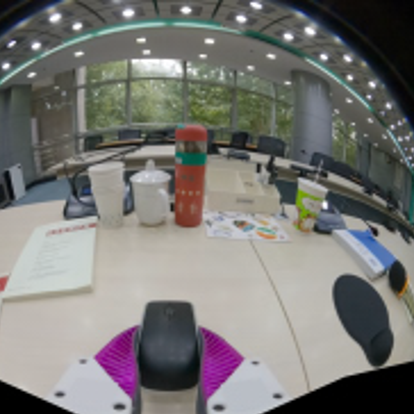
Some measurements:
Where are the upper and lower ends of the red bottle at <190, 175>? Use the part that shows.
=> <191, 125> and <188, 226>
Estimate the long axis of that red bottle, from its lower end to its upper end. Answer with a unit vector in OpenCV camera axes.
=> x=0.08, y=-0.95, z=-0.30
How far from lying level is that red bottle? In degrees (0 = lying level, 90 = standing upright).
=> 85 degrees
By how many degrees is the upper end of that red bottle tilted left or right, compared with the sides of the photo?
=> 1 degree right
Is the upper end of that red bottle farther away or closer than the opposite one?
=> closer
